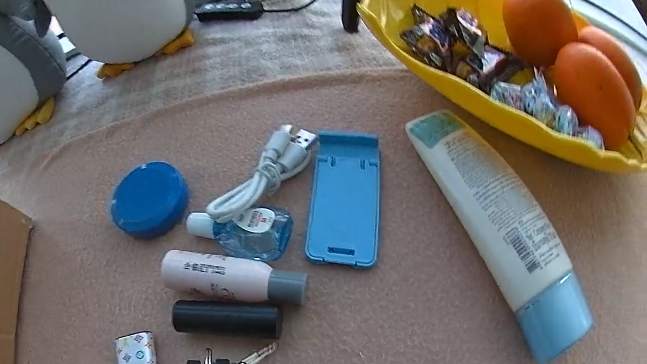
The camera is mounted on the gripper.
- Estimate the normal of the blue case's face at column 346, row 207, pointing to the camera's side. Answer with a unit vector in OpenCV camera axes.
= [-0.05, -0.56, -0.83]
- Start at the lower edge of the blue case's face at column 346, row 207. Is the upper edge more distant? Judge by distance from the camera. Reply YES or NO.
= YES
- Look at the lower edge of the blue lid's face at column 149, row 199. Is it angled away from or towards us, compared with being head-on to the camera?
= Towards.
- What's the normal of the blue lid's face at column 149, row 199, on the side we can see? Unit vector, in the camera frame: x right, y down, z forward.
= [-0.02, -0.54, -0.84]
